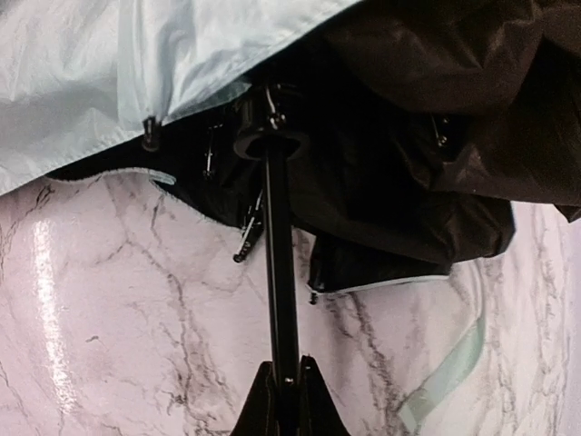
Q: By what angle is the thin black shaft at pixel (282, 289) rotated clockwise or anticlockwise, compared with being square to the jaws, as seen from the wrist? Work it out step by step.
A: Ends: upper (273, 143); lower (291, 435)
Axis, lower to upper (right, down, forward): [-0.07, -0.98, 0.18]
Fingers: [-0.03, -0.44, 0.90]
Result: Anticlockwise by 4 degrees
